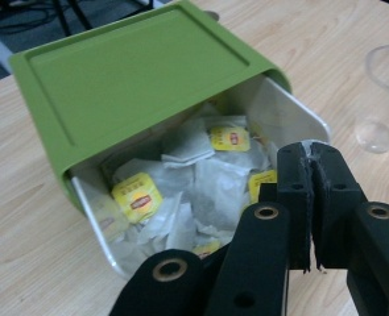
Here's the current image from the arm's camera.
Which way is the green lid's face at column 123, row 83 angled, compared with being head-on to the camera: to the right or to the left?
to the left
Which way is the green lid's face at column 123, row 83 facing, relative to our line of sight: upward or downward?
upward
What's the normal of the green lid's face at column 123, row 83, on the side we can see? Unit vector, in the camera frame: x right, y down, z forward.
(-0.21, -0.60, -0.77)
